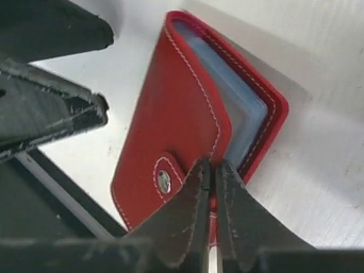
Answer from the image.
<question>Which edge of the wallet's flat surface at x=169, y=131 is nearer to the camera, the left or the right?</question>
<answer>right</answer>
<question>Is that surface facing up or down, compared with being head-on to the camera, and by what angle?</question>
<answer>down by 5°</answer>
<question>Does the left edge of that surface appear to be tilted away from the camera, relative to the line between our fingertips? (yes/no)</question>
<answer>yes</answer>
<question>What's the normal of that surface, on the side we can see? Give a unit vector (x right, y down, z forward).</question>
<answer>x=-0.87, y=0.05, z=-0.49</answer>
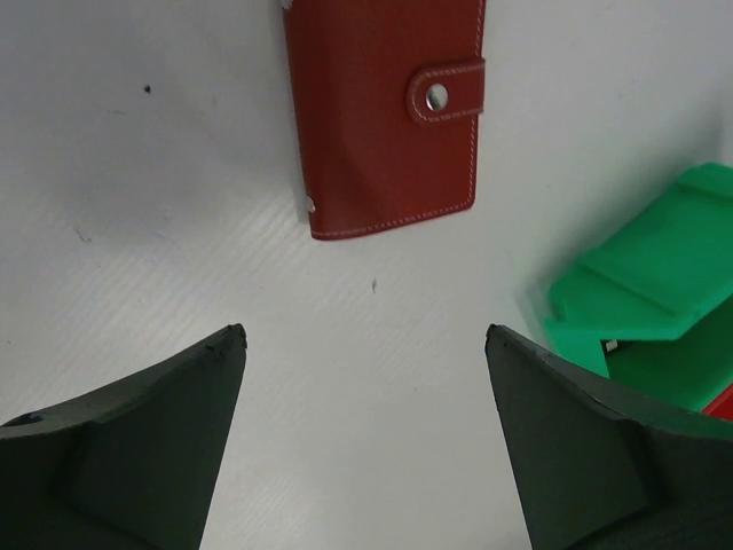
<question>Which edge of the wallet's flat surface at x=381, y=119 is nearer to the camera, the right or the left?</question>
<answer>left</answer>
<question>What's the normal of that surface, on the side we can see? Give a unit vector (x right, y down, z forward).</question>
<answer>x=0.41, y=0.44, z=-0.80</answer>
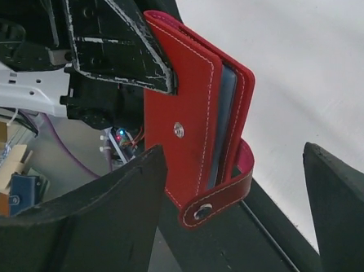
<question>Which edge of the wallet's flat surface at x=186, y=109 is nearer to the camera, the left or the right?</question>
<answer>right</answer>
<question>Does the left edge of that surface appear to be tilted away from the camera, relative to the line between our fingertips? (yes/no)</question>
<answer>yes</answer>
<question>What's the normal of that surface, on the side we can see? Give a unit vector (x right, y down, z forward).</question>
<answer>x=-0.84, y=0.26, z=-0.47</answer>
